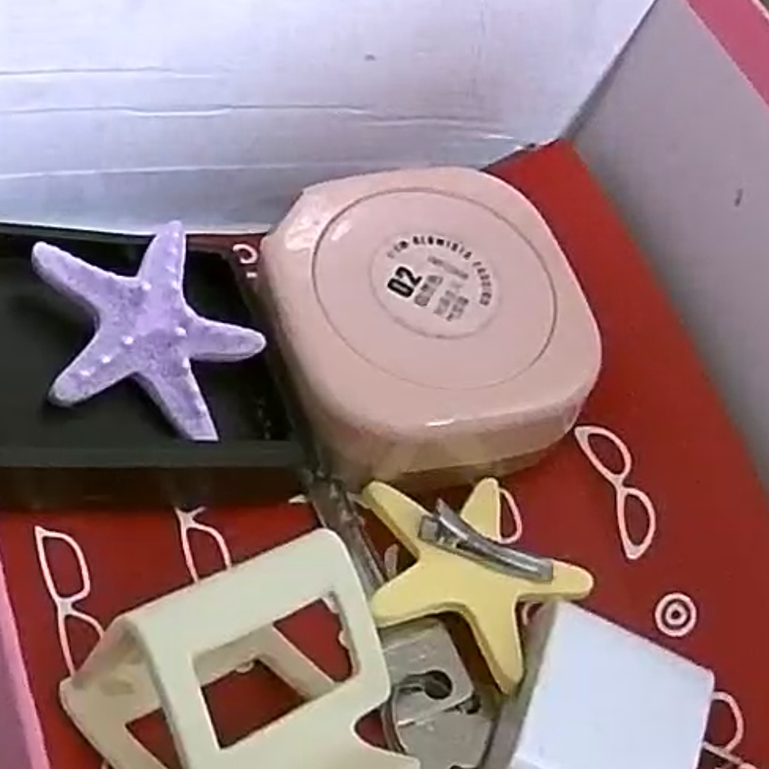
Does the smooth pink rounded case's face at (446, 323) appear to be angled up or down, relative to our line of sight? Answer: Up.
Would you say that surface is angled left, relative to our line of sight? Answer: No.
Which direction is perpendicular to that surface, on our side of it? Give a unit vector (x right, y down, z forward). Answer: (0.24, -0.46, -0.86)
